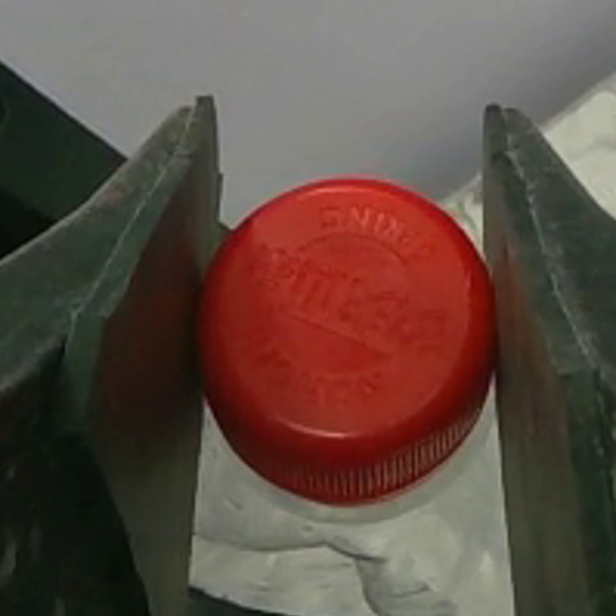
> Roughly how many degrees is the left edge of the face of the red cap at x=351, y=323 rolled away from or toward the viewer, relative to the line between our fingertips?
0°
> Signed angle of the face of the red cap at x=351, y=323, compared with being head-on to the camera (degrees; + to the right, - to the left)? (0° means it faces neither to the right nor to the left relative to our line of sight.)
-3
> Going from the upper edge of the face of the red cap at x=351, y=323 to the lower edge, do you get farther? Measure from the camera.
no
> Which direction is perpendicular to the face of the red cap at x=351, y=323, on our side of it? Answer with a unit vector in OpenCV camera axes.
(-0.09, -0.37, -0.92)
